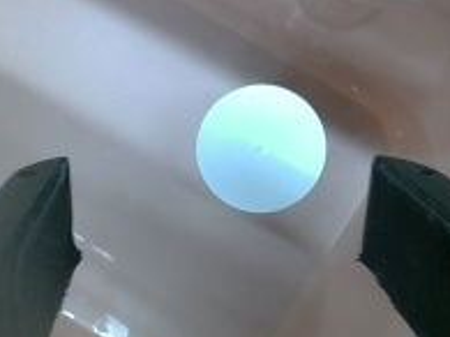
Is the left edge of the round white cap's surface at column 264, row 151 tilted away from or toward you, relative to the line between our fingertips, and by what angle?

6° away from me

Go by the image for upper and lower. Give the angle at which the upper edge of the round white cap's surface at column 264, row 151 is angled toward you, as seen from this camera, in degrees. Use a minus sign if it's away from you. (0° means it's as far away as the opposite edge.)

3

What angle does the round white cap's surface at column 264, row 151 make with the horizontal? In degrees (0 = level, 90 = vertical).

2°

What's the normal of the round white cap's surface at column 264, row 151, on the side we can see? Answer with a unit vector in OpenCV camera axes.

x=-0.01, y=0.09, z=-1.00

